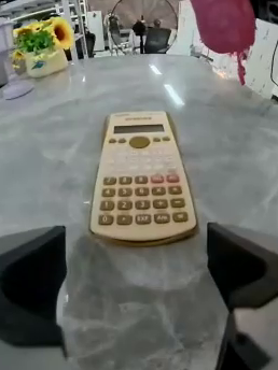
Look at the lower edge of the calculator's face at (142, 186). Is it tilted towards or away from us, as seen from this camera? Towards
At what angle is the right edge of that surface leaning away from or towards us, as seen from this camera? Away by 1°
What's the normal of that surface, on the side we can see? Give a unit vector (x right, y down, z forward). x=0.00, y=-0.57, z=-0.82
